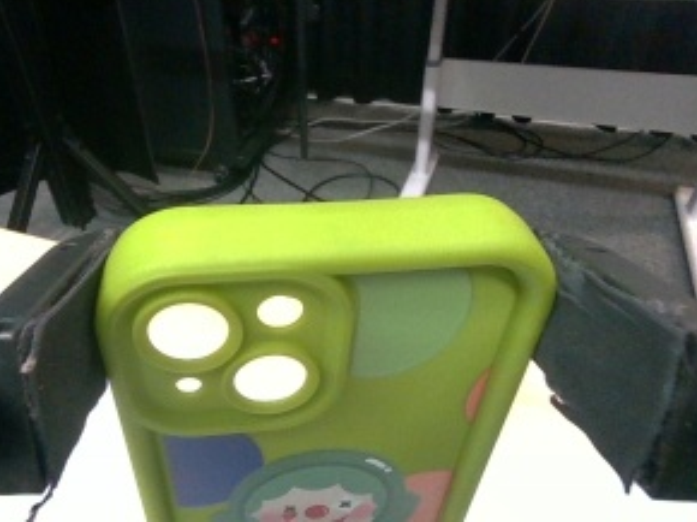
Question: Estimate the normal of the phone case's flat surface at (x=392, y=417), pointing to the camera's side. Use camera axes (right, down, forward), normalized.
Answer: [0.22, 0.54, -0.81]

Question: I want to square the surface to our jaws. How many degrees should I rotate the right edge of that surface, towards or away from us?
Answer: Turn it towards us by 5°

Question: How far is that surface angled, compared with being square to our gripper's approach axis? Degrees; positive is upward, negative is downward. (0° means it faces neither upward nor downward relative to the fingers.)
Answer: -12

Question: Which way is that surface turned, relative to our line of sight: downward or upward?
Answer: Downward

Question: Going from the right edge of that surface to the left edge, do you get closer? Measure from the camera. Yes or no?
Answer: Yes

